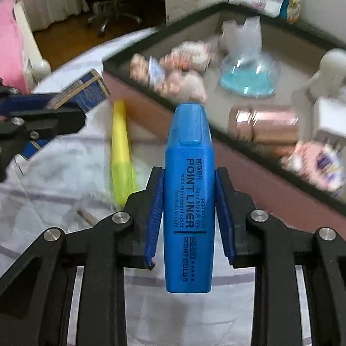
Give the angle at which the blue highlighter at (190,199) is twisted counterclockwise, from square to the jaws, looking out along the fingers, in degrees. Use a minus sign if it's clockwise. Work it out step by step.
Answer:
Ends: upper (191,102); lower (188,293)
Axis, lower to upper (right, down, forward): (0.04, -0.97, 0.24)
Fingers: (0.06, -0.48, 0.88)
Result: -1
